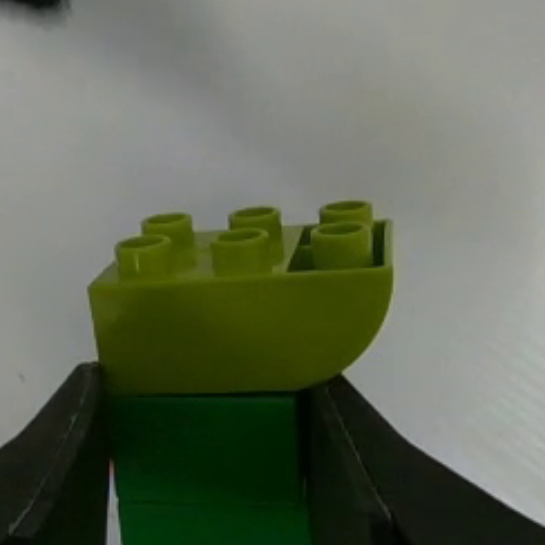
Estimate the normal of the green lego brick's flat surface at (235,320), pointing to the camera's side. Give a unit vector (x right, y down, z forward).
[-0.10, 0.28, -0.95]
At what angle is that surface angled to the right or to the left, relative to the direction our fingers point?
11 deg to the left
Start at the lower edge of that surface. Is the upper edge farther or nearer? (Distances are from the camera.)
nearer
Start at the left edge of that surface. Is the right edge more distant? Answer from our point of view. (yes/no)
no
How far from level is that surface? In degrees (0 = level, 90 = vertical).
16 deg
